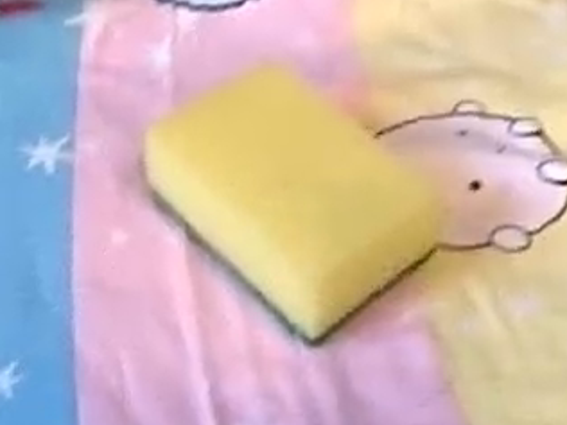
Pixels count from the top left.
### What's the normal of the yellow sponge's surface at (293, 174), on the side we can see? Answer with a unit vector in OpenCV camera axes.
x=-0.07, y=-0.68, z=-0.73

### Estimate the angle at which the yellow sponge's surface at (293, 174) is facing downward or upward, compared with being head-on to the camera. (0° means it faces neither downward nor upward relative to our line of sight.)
45° upward.

